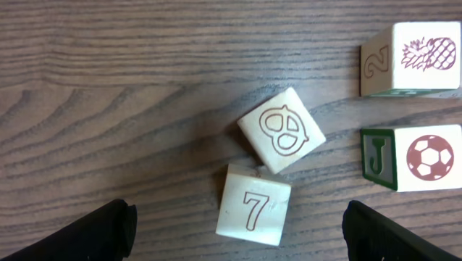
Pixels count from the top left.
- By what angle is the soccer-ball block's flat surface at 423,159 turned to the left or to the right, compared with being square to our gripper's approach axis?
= 1 degree left
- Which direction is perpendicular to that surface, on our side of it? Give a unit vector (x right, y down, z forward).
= (-0.02, 0.03, -1.00)
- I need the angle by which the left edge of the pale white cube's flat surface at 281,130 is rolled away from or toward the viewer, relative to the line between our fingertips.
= 2 degrees away
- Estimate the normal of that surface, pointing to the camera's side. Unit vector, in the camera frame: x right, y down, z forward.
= (-0.03, 0.01, -1.00)
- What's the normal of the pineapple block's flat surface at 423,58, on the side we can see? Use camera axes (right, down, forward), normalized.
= (-0.04, 0.02, -1.00)
